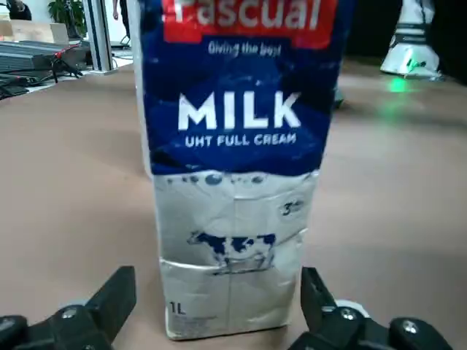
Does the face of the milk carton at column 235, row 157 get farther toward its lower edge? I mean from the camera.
Yes.

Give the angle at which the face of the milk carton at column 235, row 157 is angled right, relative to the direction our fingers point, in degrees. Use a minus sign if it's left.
9

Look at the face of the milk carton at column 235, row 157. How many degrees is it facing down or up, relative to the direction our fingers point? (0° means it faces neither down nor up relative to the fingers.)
Down by 20°.

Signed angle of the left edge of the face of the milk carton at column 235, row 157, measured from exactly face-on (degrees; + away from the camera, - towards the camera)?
-9

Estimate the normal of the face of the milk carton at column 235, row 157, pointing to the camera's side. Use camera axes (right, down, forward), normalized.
[0.14, 0.44, -0.89]

